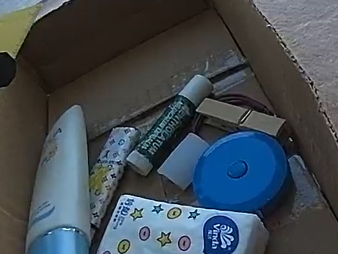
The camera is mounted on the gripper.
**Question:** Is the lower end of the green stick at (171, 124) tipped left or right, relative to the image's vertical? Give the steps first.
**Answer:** Ends: lower (135, 172); upper (207, 77)
Result: left

